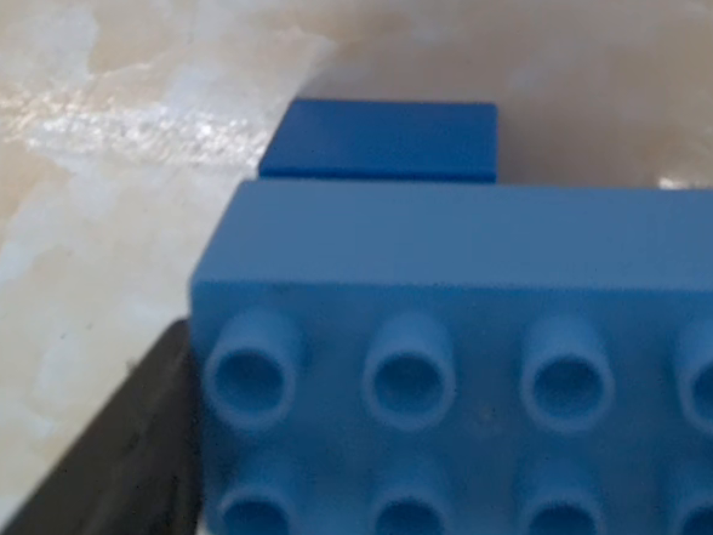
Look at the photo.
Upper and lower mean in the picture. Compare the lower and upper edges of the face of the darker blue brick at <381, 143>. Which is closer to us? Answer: Lower.
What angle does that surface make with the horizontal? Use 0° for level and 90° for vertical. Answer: 88 degrees.
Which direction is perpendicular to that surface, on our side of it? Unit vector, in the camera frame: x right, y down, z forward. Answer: (-0.03, -0.85, -0.53)
